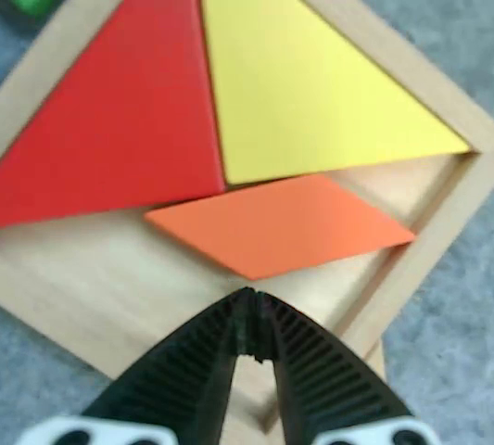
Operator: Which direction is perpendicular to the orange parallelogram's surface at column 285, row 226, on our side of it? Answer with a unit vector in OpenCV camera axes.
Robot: x=0.07, y=0.06, z=-1.00
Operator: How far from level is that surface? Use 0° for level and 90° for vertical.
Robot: 2°
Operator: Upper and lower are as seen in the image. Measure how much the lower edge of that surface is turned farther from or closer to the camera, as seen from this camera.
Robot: 4° farther from the camera
